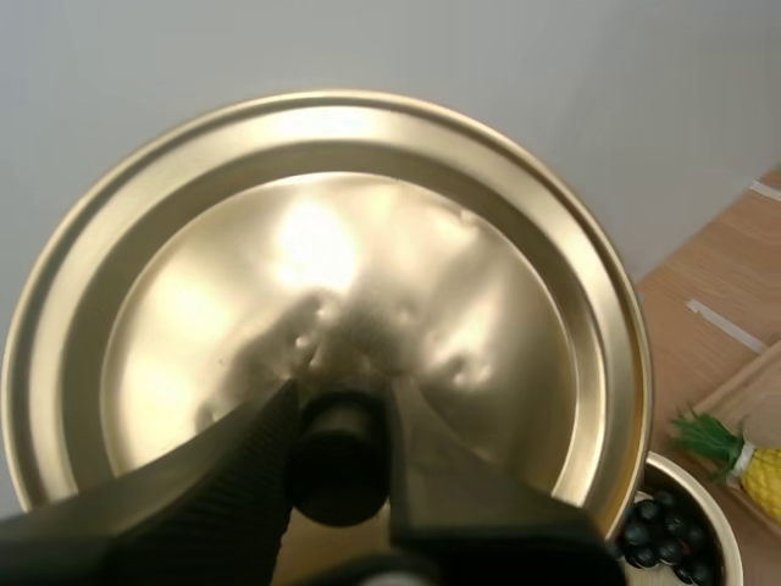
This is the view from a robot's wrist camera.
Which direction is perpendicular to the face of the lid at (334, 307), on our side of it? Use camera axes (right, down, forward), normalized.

x=0.04, y=0.11, z=-0.99

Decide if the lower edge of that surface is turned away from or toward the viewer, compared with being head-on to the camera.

Away

